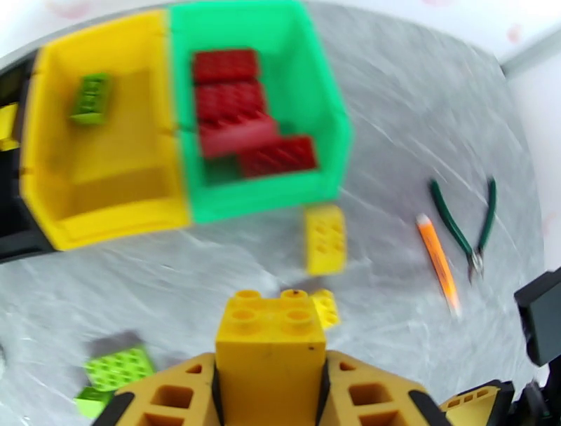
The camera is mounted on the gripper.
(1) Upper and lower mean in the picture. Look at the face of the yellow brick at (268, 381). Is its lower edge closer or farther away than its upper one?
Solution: farther away
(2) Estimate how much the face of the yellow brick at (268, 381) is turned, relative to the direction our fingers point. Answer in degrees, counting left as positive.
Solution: -1
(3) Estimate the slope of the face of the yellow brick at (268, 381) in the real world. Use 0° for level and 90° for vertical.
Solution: 15°
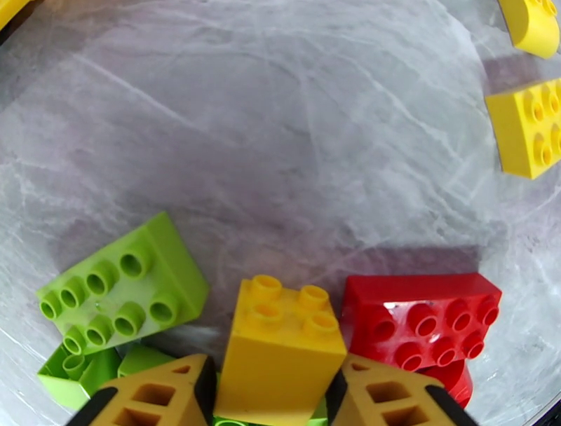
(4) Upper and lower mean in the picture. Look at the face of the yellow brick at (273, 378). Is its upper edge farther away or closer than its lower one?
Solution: closer
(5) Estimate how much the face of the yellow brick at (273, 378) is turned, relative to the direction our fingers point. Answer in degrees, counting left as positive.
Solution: 0
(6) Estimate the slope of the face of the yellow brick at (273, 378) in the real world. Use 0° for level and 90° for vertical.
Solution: 0°
